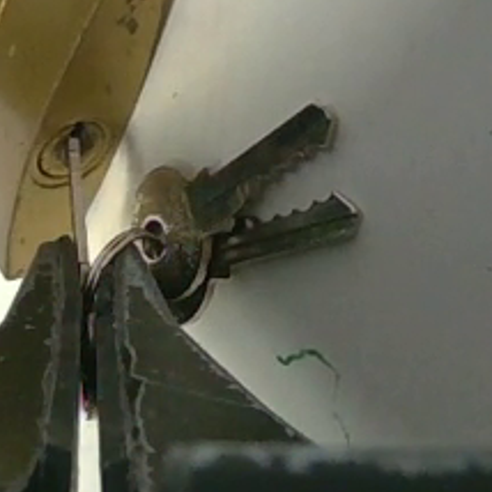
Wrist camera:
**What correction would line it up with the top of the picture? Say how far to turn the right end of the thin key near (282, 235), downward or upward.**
turn it 14 deg down

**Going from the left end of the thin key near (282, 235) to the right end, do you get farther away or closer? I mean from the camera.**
closer

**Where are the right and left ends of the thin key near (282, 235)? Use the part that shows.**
(362, 215) and (204, 255)

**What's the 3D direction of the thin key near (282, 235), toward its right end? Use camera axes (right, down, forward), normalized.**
(0.66, -0.17, -0.73)

